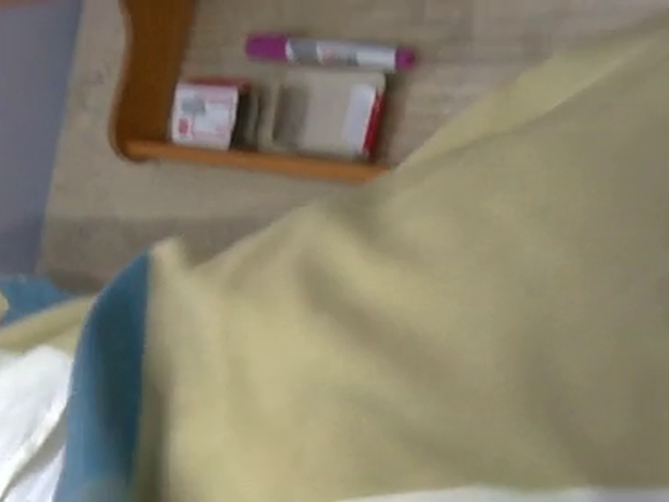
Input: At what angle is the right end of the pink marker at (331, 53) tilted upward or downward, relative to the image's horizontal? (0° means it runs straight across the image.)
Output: 6 degrees downward
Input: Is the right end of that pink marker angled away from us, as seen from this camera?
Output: no
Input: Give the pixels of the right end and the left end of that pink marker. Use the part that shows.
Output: (415, 61) and (245, 45)
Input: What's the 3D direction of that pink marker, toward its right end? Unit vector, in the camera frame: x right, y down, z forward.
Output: [0.70, 0.21, -0.68]
